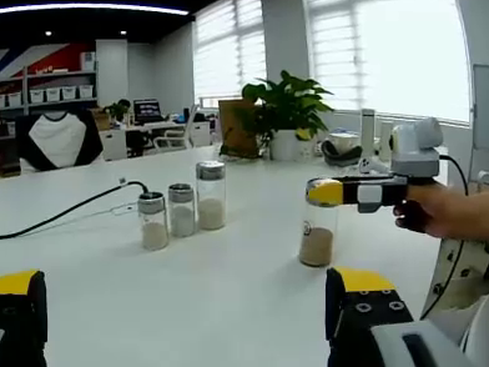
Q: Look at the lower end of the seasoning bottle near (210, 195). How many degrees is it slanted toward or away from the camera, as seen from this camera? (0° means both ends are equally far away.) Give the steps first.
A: Ends: lower (212, 229); upper (209, 161)
Axis, upper to lower (right, down, forward): x=0.02, y=0.97, z=0.26
Result: 18 degrees away from the camera
